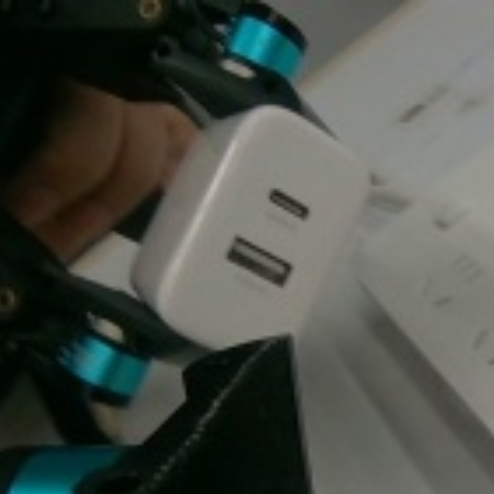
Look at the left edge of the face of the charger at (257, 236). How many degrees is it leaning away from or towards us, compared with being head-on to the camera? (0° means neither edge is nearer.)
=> Towards us by 8°
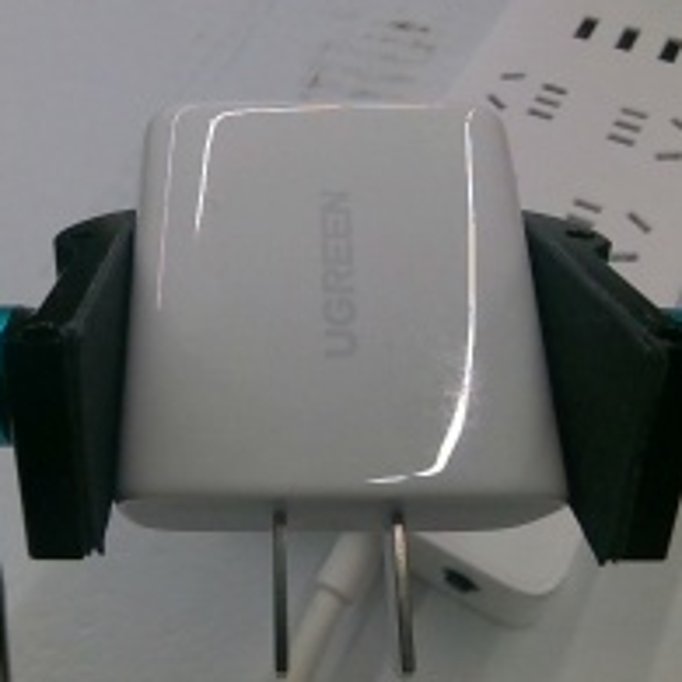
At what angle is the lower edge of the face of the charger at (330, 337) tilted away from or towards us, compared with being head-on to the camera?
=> Towards us by 17°
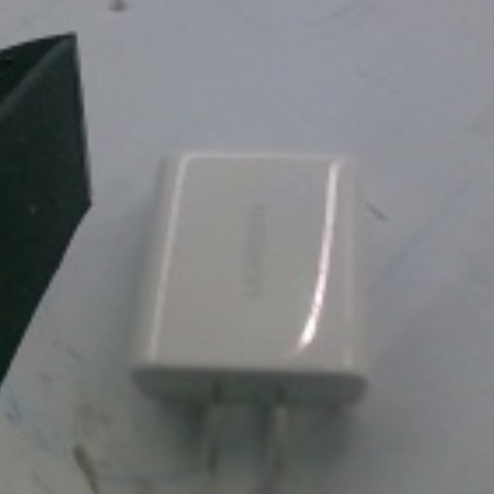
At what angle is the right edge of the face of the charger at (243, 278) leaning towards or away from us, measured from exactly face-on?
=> Towards us by 2°
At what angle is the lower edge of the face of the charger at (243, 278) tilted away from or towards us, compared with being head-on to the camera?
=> Towards us by 22°
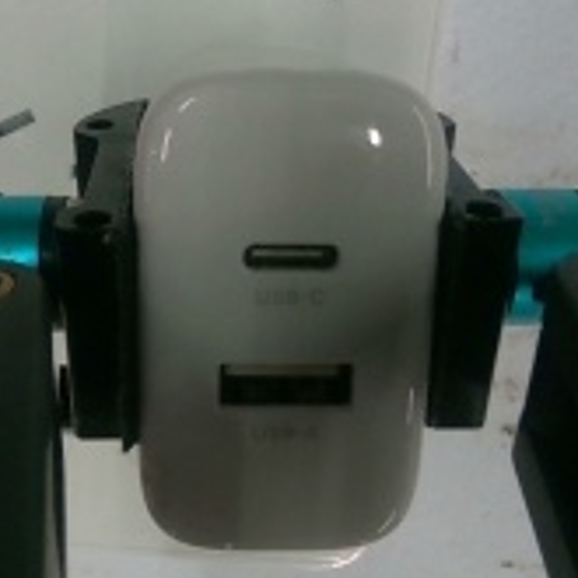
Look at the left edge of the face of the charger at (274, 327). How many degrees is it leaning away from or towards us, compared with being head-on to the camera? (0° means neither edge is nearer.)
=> Towards us by 5°
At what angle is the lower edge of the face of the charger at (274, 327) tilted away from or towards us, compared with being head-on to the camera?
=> Away from us by 20°
